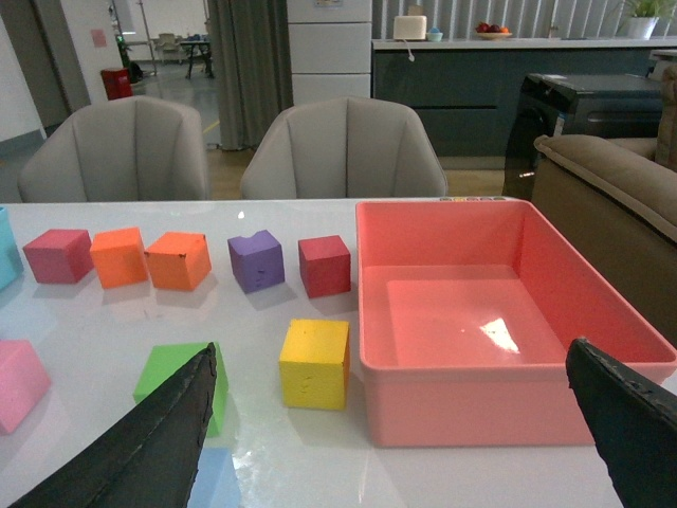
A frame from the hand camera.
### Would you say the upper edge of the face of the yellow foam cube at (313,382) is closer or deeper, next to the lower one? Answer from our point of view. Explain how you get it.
Normal (right, down, forward): (-0.14, 0.48, -0.86)
Result: closer

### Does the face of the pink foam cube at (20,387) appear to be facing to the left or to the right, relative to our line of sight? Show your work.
Normal (right, down, forward): (1.00, 0.00, 0.01)
Result: right

